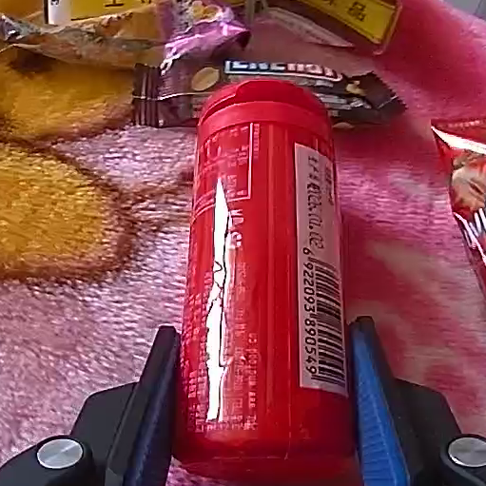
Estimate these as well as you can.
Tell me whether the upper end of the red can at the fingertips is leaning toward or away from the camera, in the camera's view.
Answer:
away from the camera
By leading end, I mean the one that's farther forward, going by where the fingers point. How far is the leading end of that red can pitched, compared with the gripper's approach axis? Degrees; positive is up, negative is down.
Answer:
39
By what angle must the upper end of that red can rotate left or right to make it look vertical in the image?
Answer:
turn it right by 1 deg
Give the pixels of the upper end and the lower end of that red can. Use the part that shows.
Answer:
(x=258, y=79) and (x=268, y=482)
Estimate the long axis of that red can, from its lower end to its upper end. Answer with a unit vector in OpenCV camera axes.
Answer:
[0.00, -0.85, 0.52]
